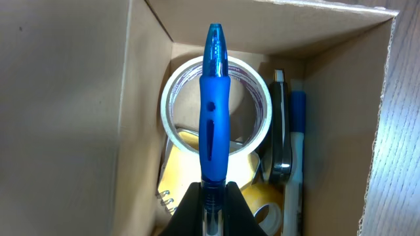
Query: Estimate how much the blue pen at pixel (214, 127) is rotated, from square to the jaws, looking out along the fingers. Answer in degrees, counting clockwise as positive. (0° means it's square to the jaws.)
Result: 1
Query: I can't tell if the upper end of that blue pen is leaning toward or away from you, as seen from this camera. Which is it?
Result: toward me
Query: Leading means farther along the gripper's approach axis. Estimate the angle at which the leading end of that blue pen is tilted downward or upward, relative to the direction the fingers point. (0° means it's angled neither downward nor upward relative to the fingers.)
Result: upward by 72°
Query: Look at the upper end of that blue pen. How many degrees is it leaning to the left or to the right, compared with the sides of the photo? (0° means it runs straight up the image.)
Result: to the right by 2°
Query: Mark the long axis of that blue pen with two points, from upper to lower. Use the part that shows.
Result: (217, 23) and (211, 235)
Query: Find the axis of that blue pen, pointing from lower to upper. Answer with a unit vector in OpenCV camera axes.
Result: [0.02, -0.99, -0.14]
